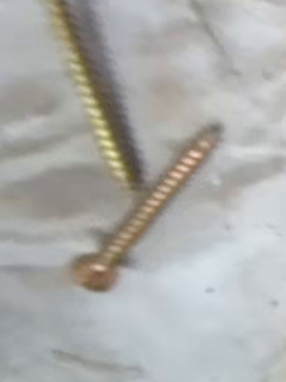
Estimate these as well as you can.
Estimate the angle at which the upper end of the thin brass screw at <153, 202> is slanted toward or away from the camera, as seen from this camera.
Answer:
toward the camera by 47°
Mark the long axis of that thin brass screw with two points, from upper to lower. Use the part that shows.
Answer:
<218, 125> and <82, 287>
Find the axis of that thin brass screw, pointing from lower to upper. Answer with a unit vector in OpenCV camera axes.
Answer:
(0.40, -0.57, -0.72)
